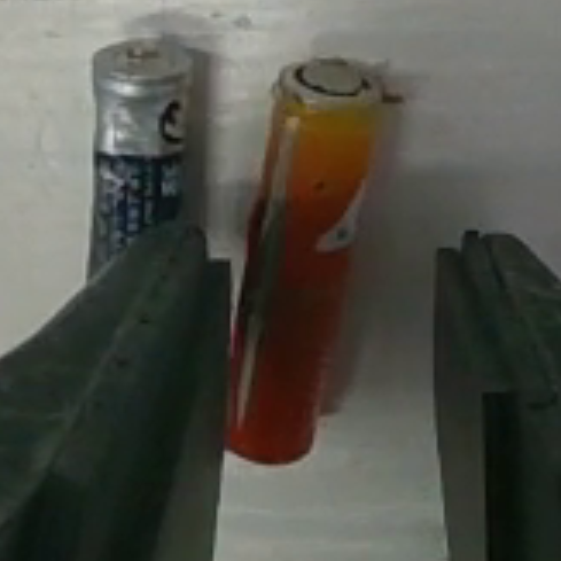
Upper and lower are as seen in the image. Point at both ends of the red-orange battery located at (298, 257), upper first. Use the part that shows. (327, 57) and (268, 463)
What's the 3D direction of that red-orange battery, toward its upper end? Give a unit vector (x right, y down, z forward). (0.12, -0.87, -0.47)
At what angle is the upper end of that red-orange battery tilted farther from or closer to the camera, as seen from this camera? 28° closer
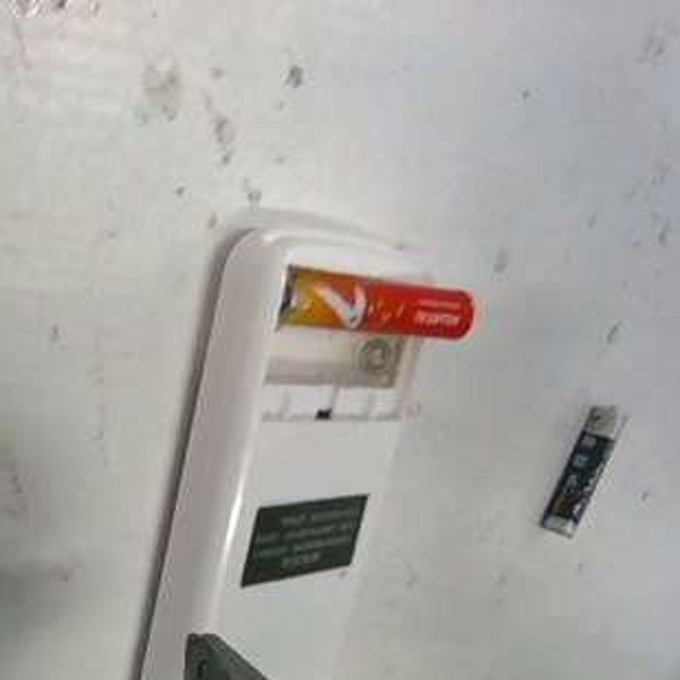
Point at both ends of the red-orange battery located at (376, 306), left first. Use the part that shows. (283, 295) and (473, 317)
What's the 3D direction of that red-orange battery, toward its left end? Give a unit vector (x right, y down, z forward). (-0.82, -0.11, -0.56)
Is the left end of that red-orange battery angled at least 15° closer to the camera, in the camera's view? yes
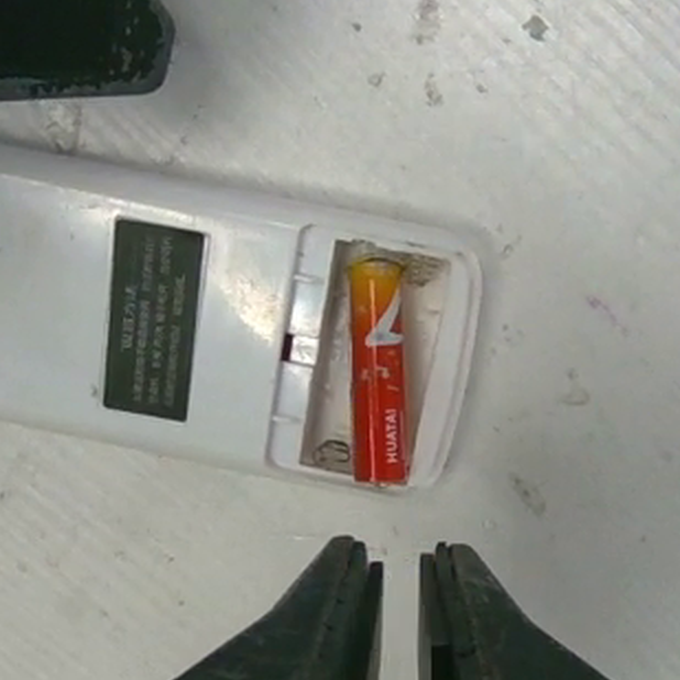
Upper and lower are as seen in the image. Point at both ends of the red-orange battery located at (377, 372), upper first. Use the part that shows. (375, 258) and (380, 485)
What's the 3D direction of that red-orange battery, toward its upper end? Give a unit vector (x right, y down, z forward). (-0.02, -1.00, -0.03)
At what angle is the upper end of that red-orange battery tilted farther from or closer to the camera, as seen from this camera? 4° closer
